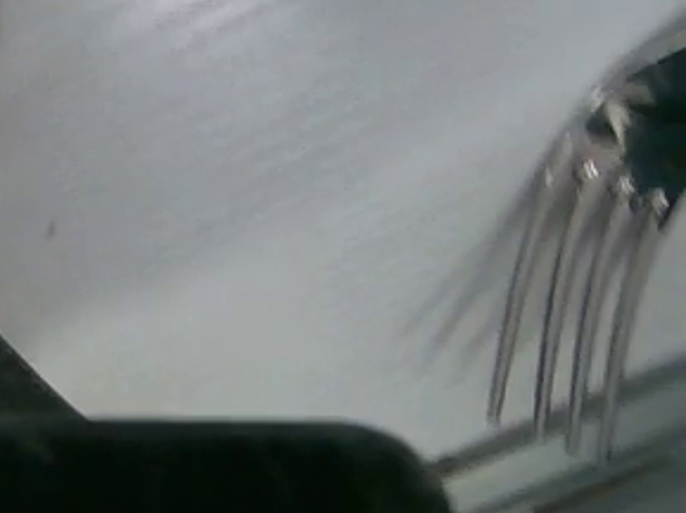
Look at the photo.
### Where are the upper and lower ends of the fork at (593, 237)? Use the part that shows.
(644, 26) and (543, 443)

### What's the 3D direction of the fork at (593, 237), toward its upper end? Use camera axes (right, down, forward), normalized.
(0.12, -0.88, -0.46)

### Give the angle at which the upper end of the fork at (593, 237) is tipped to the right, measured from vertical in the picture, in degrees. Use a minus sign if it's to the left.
14

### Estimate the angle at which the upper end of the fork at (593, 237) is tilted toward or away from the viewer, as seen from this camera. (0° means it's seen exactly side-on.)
25° toward

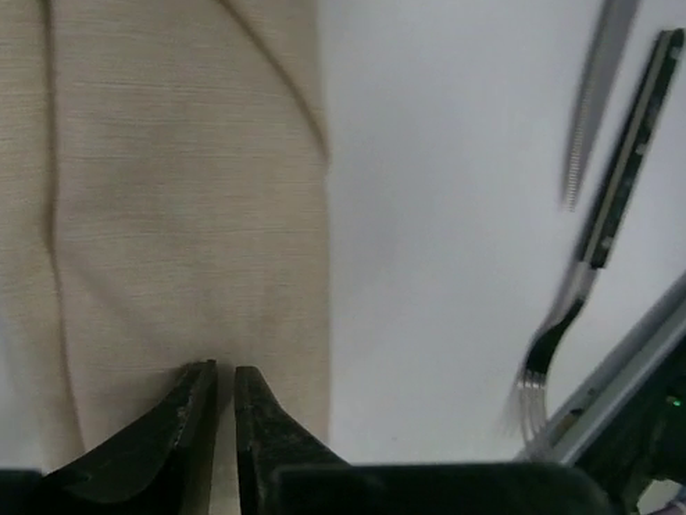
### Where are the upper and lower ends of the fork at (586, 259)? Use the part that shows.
(685, 29) and (507, 446)

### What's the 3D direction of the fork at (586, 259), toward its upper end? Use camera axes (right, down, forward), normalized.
(0.32, -0.95, 0.00)

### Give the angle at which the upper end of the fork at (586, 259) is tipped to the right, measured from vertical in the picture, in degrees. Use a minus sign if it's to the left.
23

